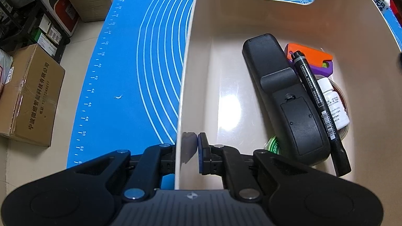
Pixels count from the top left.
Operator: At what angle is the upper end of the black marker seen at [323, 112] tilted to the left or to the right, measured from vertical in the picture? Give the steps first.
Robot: Ends: upper [294, 52]; lower [345, 174]
Result: to the left by 23 degrees
